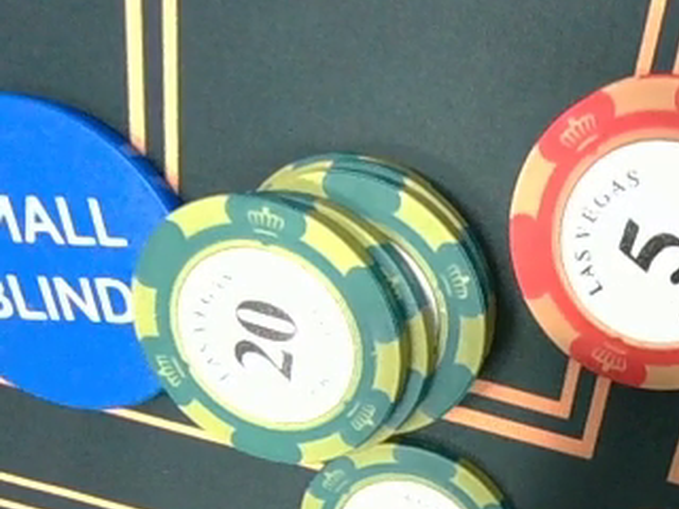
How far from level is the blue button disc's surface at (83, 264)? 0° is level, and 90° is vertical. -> 1°
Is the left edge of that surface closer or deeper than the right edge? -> Deeper
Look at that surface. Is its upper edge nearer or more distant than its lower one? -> Nearer
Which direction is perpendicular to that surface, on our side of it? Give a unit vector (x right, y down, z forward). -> [-0.43, 0.24, -0.87]
